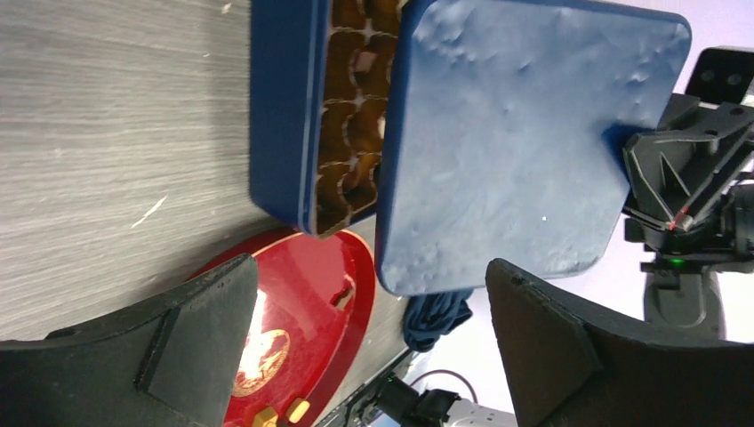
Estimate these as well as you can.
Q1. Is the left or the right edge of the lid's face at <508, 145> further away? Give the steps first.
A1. Normal (right, down, forward): x=0.33, y=0.47, z=-0.82
Result: Right

